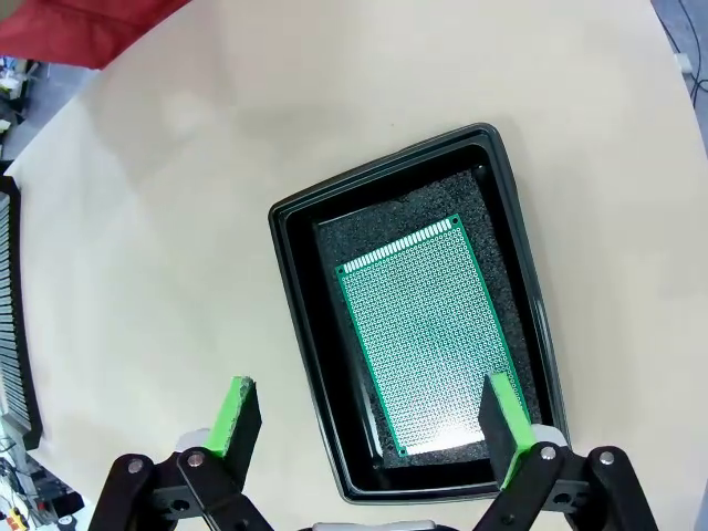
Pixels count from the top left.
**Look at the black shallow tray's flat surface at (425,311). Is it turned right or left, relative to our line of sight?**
Left

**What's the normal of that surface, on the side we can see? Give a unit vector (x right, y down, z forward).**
x=-0.43, y=-0.02, z=-0.90

